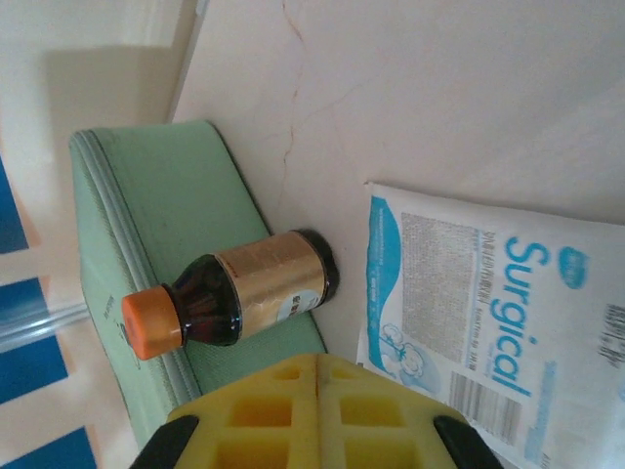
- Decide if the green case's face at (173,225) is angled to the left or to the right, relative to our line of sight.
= To the right.
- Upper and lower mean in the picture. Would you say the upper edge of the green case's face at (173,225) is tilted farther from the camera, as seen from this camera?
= Yep.
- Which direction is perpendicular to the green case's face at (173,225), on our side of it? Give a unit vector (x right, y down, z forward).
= x=0.43, y=-0.44, z=-0.79
